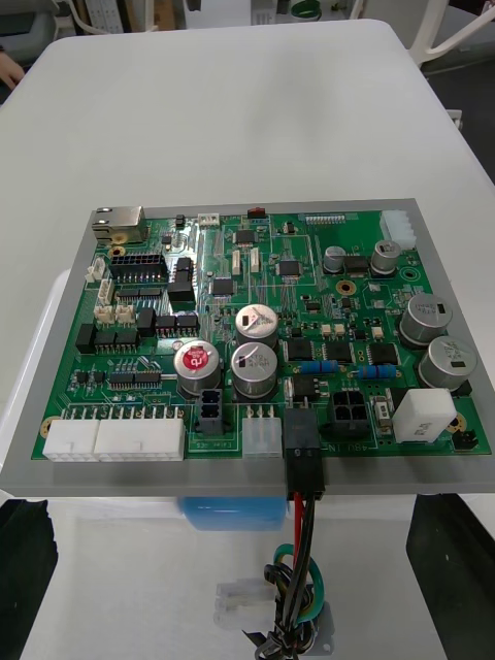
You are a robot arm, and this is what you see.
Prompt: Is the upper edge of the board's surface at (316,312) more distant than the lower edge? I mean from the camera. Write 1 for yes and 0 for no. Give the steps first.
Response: Normal (right, down, forward): [-0.05, -0.60, -0.80]
Result: 1

